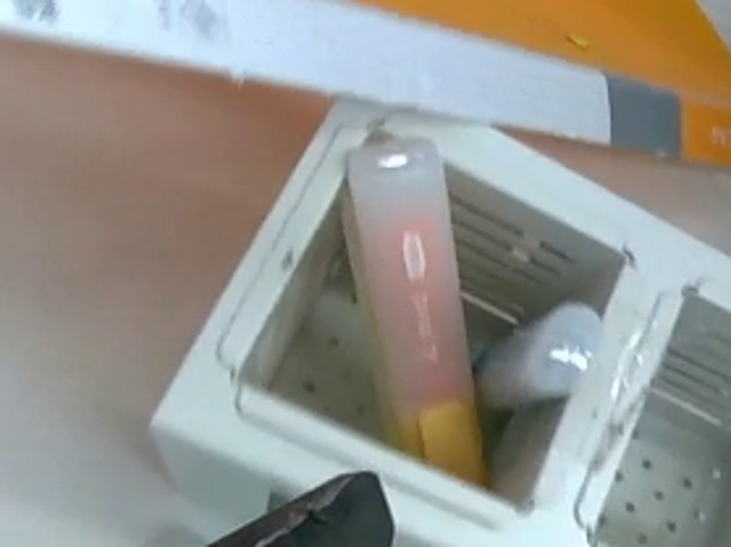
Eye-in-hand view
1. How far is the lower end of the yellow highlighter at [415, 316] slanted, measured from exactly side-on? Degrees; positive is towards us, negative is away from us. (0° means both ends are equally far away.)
-26
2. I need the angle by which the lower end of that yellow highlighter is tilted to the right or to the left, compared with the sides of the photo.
right by 10°
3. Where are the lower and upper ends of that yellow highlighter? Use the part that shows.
[447, 493] and [382, 133]
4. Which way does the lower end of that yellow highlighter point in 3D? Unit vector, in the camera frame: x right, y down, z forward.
[0.17, 0.91, 0.39]
